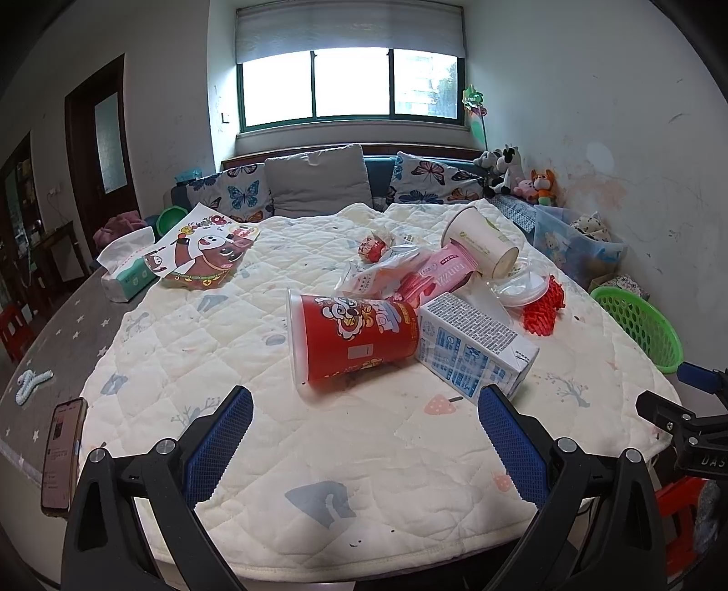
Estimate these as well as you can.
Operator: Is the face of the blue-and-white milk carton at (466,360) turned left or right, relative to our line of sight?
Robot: Left.
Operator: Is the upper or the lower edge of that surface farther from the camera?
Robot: The lower edge.
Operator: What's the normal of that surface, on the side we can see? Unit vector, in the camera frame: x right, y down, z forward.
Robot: x=-0.78, y=0.35, z=-0.52
